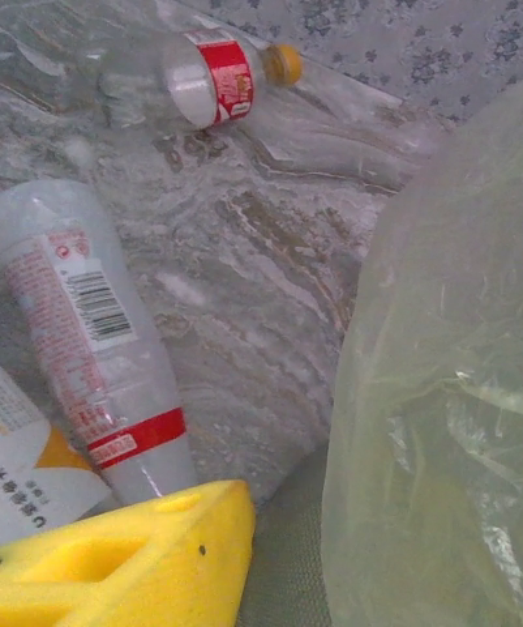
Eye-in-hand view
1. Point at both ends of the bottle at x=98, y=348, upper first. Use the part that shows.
x=31, y=181 and x=160, y=501
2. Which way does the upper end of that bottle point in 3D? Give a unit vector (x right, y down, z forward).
x=-0.36, y=-0.93, z=0.10
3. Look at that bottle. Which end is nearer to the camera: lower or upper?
lower
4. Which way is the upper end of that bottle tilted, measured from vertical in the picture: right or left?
left
